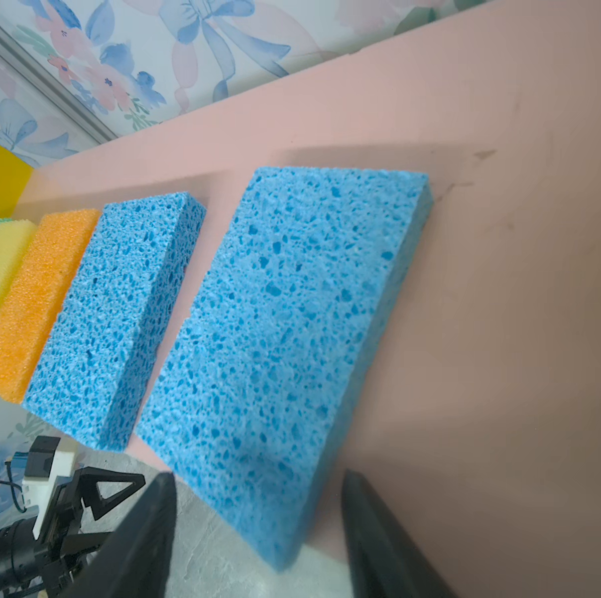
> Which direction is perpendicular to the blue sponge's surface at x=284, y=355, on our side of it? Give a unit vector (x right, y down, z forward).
x=-0.39, y=-0.36, z=-0.85
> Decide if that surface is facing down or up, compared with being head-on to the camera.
Up
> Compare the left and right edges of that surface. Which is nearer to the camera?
Right
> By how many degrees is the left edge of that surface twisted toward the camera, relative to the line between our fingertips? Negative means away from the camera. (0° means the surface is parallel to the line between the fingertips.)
-30
